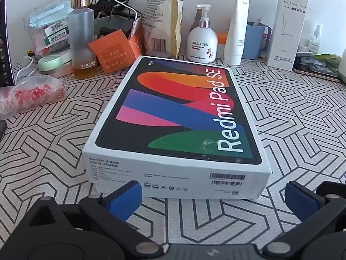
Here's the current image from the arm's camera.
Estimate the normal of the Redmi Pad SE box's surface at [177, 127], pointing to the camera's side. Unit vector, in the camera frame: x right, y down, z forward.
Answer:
[0.11, -0.79, -0.60]
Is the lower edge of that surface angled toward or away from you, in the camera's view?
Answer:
toward me
